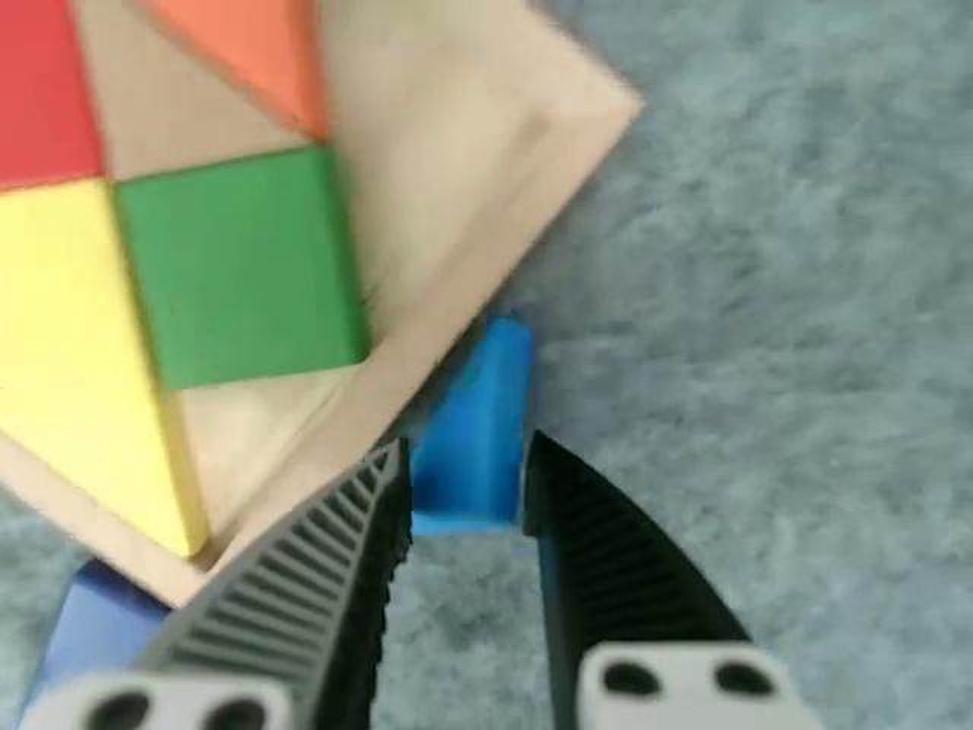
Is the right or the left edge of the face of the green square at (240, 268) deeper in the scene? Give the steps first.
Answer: Normal (right, down, forward): (-0.09, 0.26, -0.96)
Result: Left.
